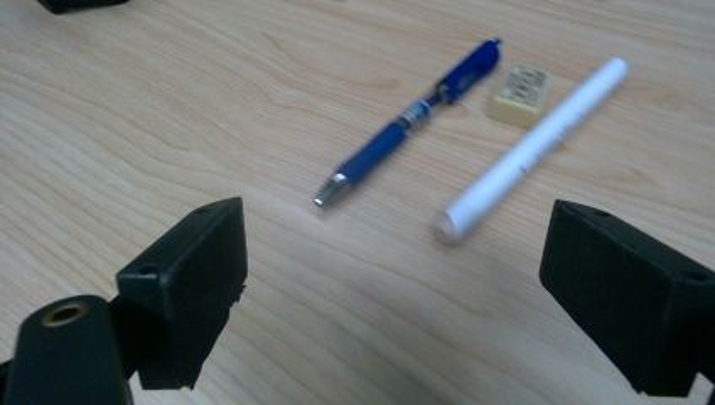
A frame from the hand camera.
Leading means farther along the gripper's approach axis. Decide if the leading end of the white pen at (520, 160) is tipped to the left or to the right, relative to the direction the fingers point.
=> to the right
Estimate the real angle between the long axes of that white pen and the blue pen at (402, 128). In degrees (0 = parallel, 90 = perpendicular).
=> 4 degrees
